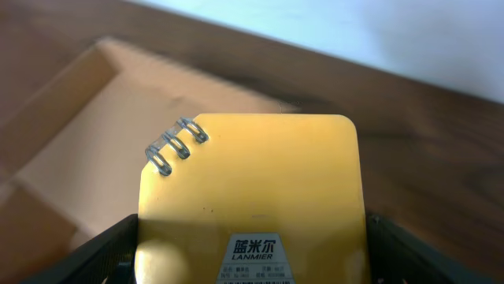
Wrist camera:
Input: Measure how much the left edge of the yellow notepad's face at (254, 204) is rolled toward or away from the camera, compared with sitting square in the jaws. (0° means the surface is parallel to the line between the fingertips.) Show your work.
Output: Normal (right, down, forward): x=0.00, y=-0.32, z=-0.95
Line between the fingertips: x=1.00, y=0.01, z=0.00
Result: 0°
